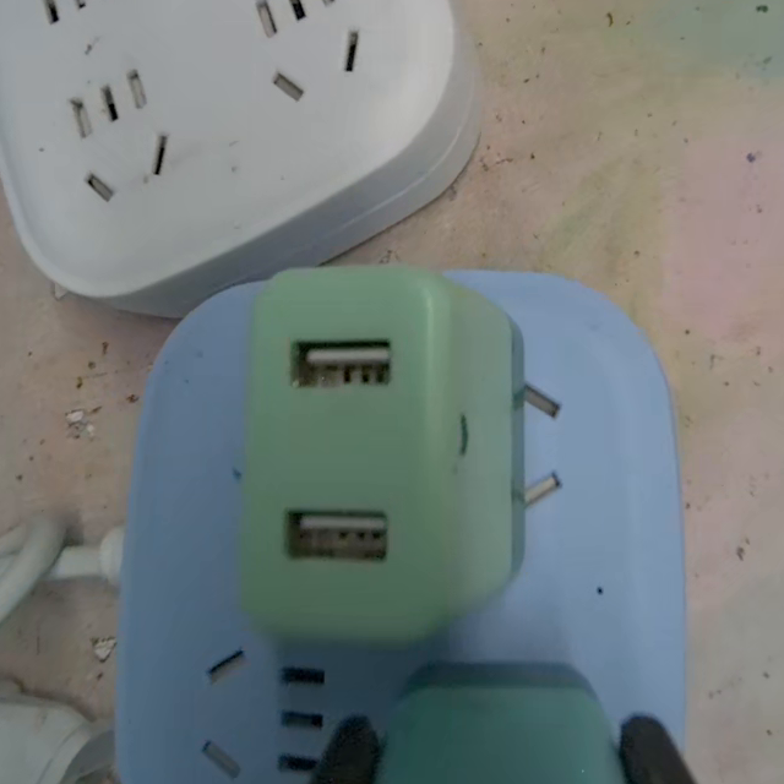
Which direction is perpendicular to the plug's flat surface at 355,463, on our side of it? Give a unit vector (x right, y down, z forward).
x=-0.28, y=0.00, z=-0.96
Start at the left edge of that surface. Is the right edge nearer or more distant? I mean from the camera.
nearer
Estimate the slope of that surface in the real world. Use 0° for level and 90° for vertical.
4 deg
